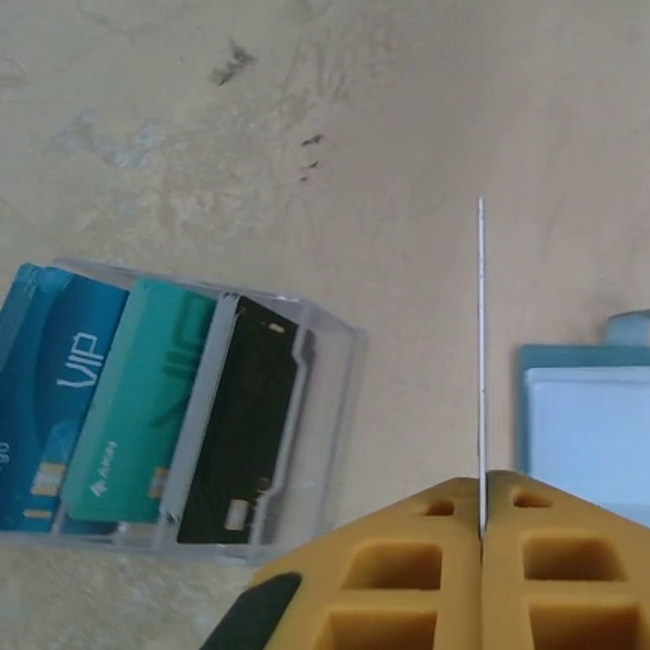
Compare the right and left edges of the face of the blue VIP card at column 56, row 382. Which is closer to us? Left
